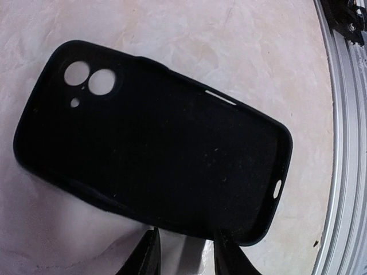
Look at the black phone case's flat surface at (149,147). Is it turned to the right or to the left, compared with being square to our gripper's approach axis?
right
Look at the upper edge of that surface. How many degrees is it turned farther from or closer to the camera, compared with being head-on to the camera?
6° farther
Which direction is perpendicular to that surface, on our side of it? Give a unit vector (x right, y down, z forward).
x=0.21, y=-0.15, z=-0.97
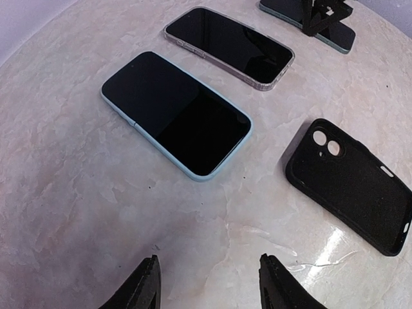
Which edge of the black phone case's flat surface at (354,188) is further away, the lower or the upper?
upper
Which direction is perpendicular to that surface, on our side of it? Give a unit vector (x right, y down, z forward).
x=0.01, y=-0.38, z=-0.93
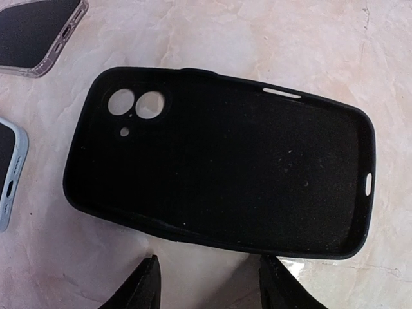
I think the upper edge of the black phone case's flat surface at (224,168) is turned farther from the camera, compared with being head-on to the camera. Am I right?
yes
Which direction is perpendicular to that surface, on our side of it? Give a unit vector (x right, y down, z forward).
x=-0.07, y=-0.21, z=-0.98
